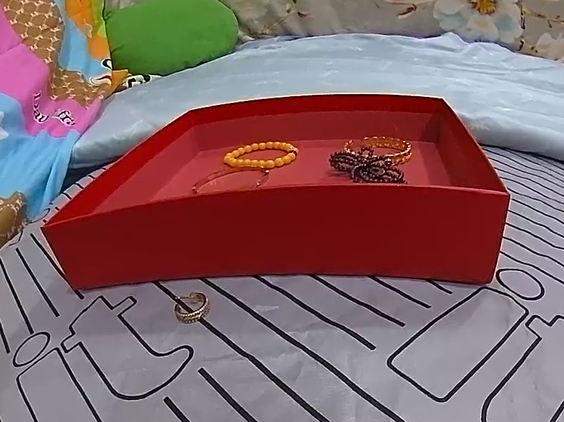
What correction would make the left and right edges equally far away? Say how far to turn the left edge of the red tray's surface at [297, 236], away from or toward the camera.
Turn it 10° toward the camera.
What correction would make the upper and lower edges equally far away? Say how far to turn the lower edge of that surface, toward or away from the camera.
Turn it 33° toward the camera.
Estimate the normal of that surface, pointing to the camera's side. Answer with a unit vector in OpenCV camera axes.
x=-0.18, y=0.48, z=-0.86
